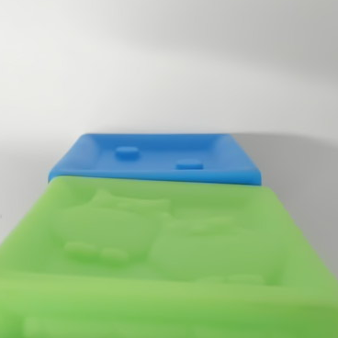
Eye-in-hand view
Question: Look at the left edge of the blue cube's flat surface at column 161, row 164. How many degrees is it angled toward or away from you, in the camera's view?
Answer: 0 deg

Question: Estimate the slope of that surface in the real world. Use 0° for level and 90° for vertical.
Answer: 90 deg

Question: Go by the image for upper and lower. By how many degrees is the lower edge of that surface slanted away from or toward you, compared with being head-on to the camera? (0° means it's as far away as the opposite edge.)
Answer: 76 deg toward

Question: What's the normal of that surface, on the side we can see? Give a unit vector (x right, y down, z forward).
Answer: x=0.01, y=-0.97, z=-0.25

